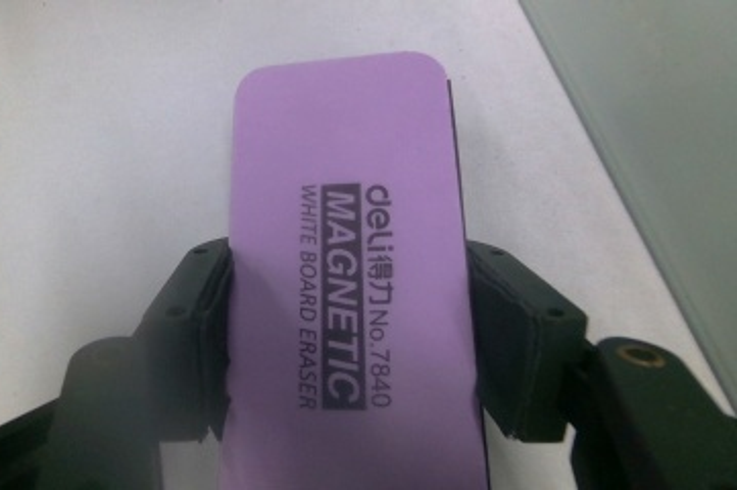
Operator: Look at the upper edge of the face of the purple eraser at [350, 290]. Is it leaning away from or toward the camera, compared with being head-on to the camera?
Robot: away
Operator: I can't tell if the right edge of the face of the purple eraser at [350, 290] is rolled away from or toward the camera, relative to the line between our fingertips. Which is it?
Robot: toward
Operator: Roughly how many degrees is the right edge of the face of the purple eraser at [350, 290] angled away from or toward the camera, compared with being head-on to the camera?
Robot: 4 degrees toward
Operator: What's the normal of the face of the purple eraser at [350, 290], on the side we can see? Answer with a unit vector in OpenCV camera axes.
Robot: [-0.04, -0.25, -0.97]
